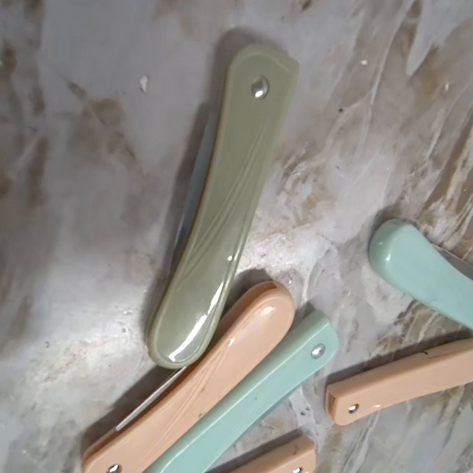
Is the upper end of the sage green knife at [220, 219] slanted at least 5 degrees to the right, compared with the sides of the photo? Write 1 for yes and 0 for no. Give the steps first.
Ends: upper [278, 50]; lower [168, 368]
Result: 1
